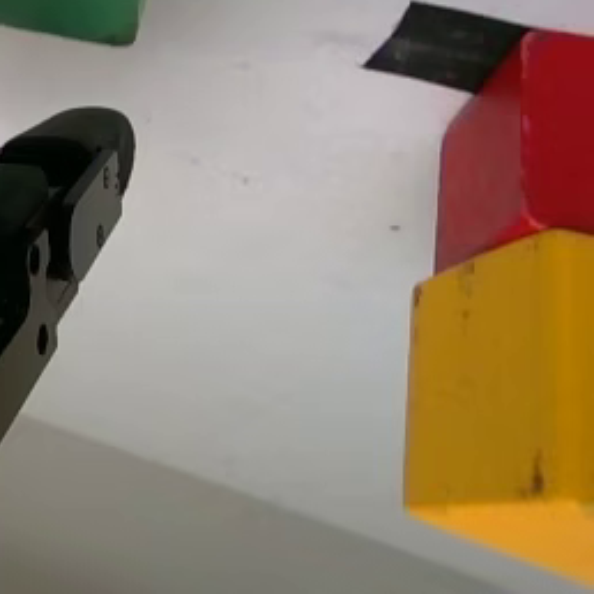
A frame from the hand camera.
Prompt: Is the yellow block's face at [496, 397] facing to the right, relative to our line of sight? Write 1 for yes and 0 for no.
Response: 0

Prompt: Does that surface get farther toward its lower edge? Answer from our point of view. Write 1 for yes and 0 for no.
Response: 0

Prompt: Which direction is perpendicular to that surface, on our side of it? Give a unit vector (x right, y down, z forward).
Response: x=-0.91, y=-0.26, z=-0.31

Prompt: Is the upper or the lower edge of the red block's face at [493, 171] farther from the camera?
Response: Upper.

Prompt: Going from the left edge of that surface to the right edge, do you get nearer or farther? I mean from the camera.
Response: Nearer.

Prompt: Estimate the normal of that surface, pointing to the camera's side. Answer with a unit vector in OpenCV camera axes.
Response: x=-0.95, y=-0.25, z=-0.16

